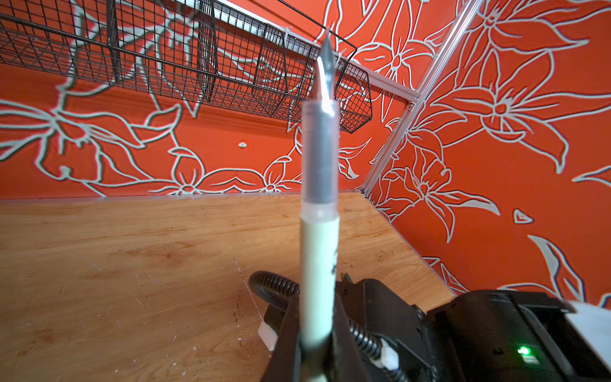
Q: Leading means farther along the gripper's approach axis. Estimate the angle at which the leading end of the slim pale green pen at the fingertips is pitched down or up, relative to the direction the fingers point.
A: Up by 75 degrees
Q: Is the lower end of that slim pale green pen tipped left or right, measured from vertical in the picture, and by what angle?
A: Left by 1 degree
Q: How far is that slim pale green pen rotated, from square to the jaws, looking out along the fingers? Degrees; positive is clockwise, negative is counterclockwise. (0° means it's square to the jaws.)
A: 1
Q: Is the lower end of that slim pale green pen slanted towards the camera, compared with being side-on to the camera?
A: No
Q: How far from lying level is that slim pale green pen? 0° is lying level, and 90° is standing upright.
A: 62 degrees
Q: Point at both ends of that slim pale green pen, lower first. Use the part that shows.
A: (315, 381) and (322, 31)
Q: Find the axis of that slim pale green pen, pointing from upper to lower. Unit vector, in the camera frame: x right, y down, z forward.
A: x=-0.01, y=0.97, z=0.24
